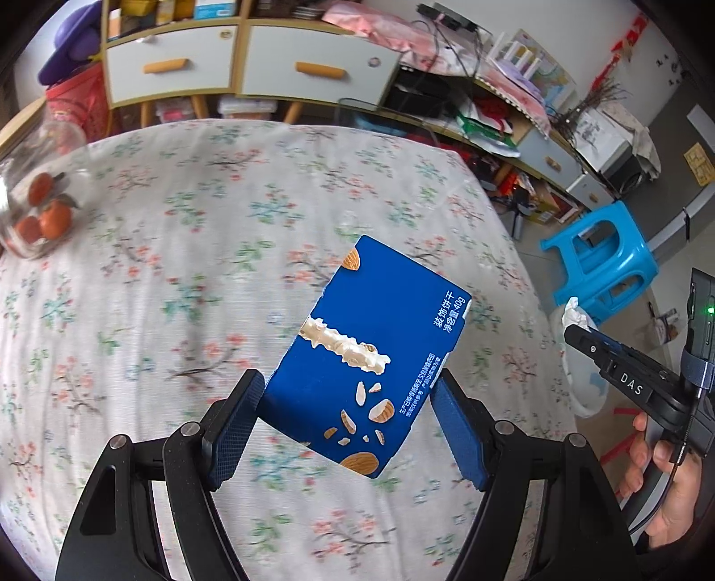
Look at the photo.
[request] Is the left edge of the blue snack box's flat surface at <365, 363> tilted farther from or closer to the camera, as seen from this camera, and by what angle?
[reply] closer by 6 degrees
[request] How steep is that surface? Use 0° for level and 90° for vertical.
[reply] 20 degrees
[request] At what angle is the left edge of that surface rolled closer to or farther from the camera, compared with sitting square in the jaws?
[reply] closer by 2 degrees
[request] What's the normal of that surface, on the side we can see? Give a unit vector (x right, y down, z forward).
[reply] x=0.07, y=-0.26, z=-0.96
